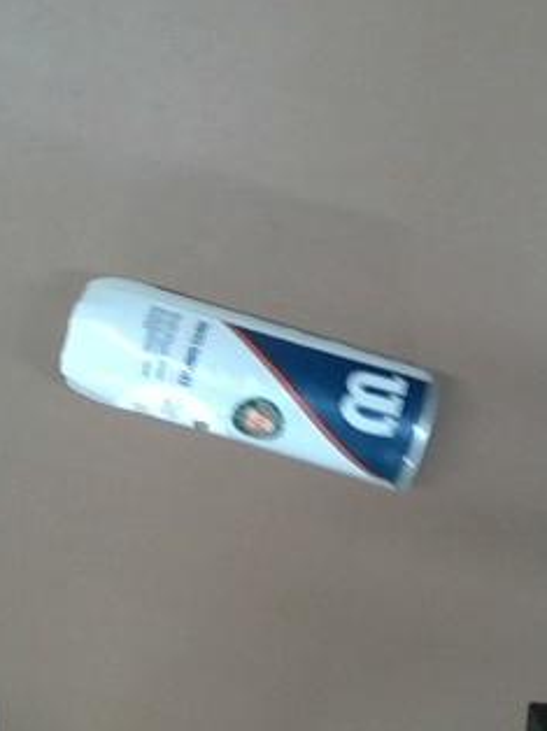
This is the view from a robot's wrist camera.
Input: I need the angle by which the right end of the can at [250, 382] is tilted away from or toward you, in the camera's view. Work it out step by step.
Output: Ends: right [426, 446]; left [70, 317]
Axis, left to right (right, down, forward): [0.94, 0.34, 0.03]
Result: 1 deg away from me.
